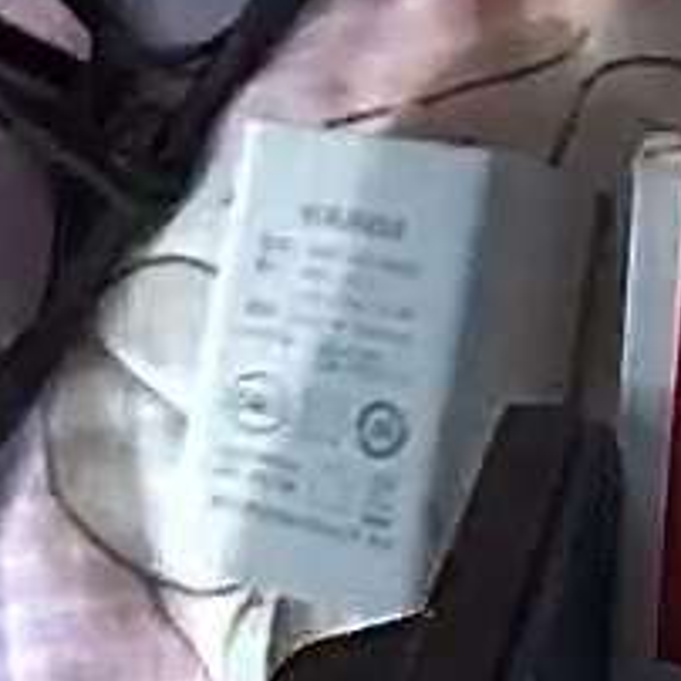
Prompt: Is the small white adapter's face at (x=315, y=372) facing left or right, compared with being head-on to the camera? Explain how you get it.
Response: Normal (right, down, forward): (-0.55, -0.10, -0.83)
Result: left

